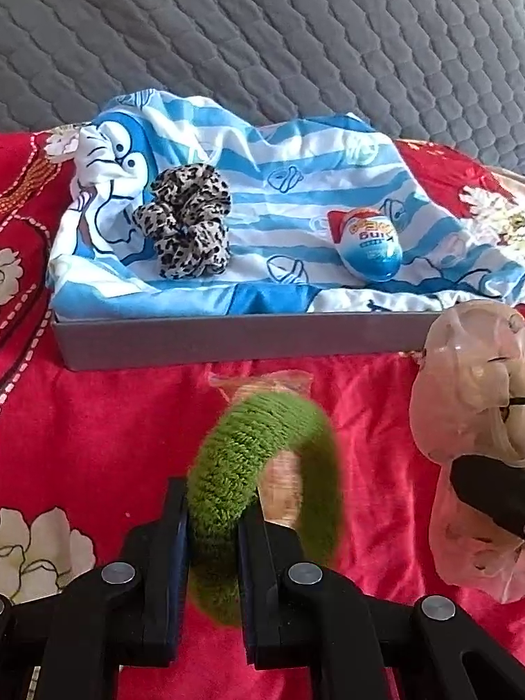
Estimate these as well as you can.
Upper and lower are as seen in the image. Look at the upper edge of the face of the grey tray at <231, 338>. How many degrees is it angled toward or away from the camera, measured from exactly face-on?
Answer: Toward by 45°.
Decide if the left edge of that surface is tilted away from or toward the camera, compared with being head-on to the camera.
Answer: Toward.
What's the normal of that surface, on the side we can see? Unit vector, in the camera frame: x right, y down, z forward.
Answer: [0.21, 0.72, -0.66]
